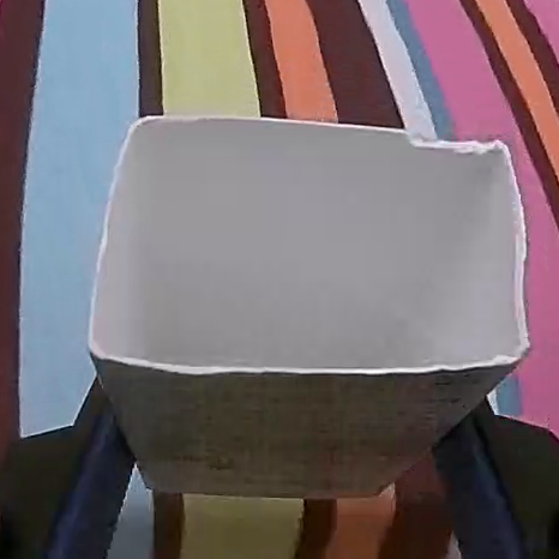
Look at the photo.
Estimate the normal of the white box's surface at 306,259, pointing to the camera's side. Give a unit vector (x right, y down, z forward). x=-0.03, y=-0.24, z=-0.97
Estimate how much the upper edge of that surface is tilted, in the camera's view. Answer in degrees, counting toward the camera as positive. -15
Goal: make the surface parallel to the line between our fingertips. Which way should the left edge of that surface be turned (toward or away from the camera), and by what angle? Turn it 3° toward the camera
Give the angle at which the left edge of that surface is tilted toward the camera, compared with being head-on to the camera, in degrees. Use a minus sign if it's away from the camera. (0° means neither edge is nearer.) 0
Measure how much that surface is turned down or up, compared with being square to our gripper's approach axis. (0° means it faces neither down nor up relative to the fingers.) 36° up
